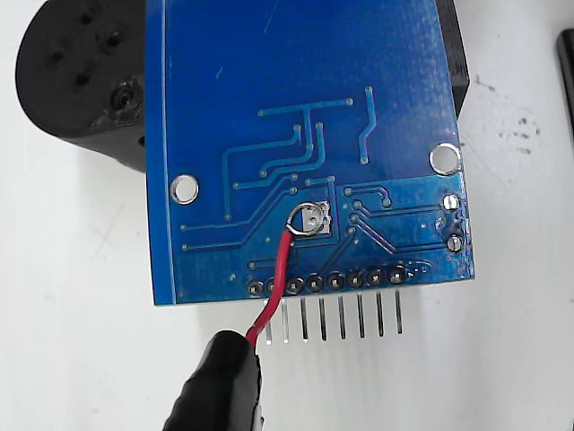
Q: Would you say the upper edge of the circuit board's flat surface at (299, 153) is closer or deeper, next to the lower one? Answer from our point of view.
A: deeper
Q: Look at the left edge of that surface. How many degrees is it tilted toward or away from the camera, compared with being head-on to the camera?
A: 9 degrees away
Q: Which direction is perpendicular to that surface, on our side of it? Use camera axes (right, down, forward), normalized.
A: (-0.17, -0.07, -0.98)
